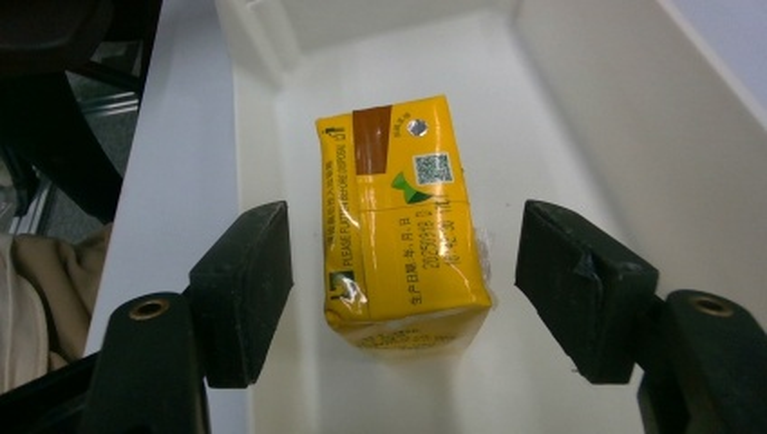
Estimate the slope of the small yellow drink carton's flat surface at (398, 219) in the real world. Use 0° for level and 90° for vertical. 4 deg
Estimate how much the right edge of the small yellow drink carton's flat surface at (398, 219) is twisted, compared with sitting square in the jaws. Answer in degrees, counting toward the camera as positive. 8
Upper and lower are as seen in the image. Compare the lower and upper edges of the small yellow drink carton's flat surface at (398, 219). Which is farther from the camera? upper
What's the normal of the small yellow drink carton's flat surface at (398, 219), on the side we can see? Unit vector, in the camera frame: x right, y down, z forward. x=-0.13, y=-0.38, z=-0.92
